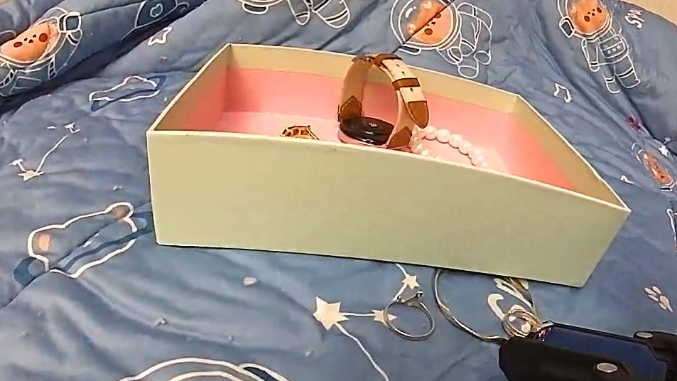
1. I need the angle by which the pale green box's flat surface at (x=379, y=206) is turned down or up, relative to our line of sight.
down by 33 degrees
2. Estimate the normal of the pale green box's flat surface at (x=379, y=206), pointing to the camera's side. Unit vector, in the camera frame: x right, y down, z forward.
x=0.04, y=0.51, z=-0.86
